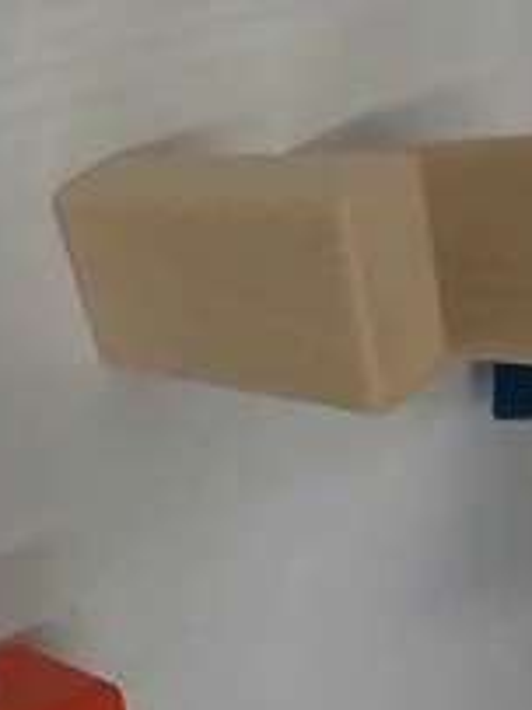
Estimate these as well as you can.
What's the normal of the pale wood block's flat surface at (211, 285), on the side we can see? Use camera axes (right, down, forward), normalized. (-0.69, 0.40, -0.61)
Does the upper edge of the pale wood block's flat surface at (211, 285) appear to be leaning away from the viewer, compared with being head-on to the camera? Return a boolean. False
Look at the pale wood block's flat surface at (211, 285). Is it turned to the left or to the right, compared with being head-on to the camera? To the left.
